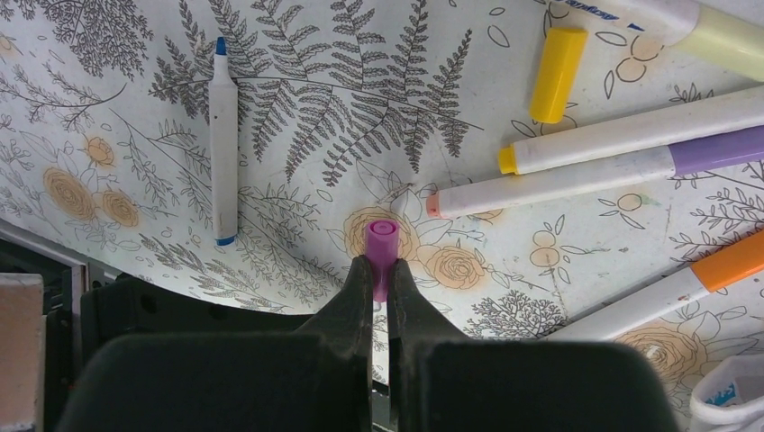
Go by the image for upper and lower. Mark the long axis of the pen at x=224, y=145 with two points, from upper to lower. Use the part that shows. x=223, y=37 and x=225, y=245
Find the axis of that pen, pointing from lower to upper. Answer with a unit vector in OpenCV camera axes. x=0.22, y=-0.81, z=-0.55
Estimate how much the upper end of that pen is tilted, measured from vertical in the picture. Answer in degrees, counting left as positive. 0
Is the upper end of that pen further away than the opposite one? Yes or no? no
